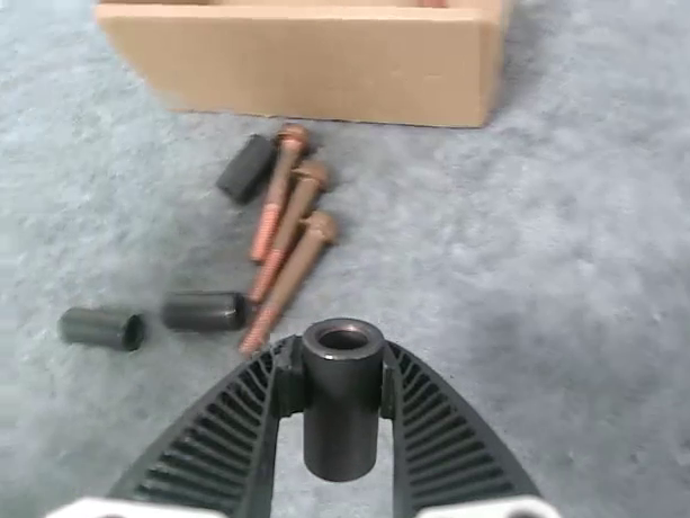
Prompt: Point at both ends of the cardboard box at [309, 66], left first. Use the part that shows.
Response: [100, 57] and [499, 74]

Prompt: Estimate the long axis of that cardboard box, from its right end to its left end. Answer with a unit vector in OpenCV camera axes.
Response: (-0.95, -0.13, 0.29)

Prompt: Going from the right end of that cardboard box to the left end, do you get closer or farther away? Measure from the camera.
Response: farther away

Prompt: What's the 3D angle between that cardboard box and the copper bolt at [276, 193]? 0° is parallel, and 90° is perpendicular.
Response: 89 degrees

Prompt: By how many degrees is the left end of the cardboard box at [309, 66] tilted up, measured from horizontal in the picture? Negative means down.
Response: 3

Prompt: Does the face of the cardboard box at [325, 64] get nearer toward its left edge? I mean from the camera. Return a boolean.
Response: false

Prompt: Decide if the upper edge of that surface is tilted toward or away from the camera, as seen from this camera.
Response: toward the camera

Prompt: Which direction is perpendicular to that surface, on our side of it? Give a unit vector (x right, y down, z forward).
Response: (-0.23, 0.91, -0.34)

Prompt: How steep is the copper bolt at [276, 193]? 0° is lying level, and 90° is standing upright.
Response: 5 degrees

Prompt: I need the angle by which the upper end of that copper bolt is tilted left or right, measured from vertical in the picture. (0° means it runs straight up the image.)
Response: right by 16 degrees

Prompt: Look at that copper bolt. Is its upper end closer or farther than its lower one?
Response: farther

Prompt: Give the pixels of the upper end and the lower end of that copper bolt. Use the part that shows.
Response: [297, 124] and [256, 261]

